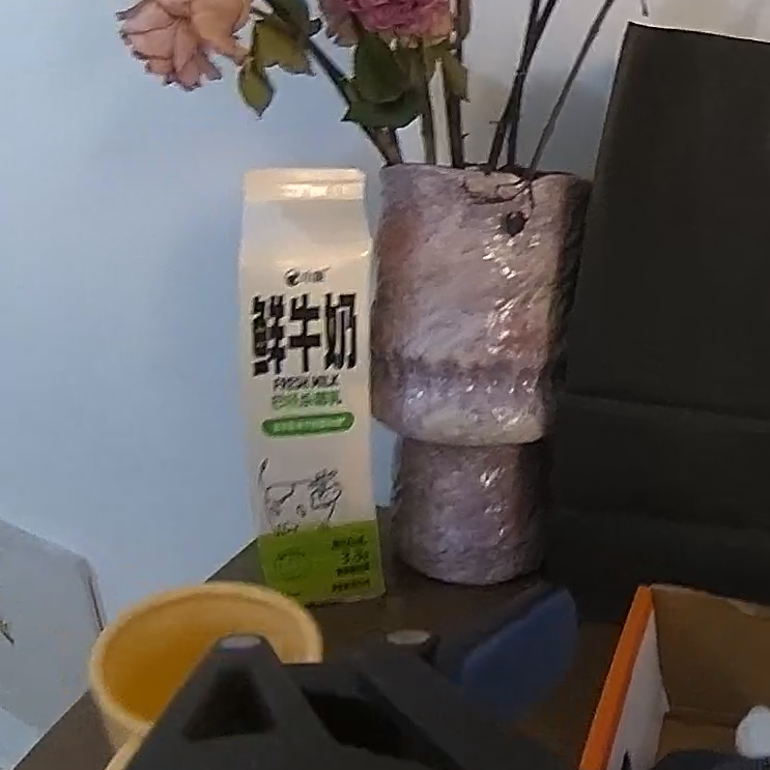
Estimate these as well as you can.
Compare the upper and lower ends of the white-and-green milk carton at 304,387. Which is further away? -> lower
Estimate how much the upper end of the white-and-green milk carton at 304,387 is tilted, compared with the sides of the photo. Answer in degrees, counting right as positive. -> -2
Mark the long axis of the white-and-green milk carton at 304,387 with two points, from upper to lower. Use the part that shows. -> 309,168 and 326,606
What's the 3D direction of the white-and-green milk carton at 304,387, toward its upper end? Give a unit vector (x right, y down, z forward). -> (-0.02, -0.97, -0.23)
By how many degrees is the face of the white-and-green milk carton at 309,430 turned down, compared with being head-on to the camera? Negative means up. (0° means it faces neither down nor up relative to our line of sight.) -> 18
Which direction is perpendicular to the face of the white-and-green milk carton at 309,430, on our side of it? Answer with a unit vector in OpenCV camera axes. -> (0.19, 0.25, -0.95)
